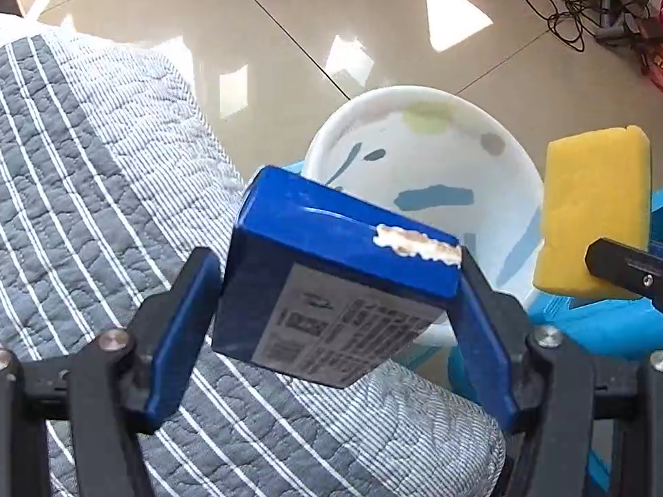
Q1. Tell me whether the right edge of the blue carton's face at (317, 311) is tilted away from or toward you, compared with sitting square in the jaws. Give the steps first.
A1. Normal (right, down, forward): [-0.14, 0.71, -0.69]
Line between the fingertips: [1.00, 0.00, 0.02]
Result: Toward.

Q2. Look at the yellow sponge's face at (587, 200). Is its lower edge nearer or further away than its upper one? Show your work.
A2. Normal (right, down, forward): [-0.78, -0.24, -0.58]
Result: Nearer.

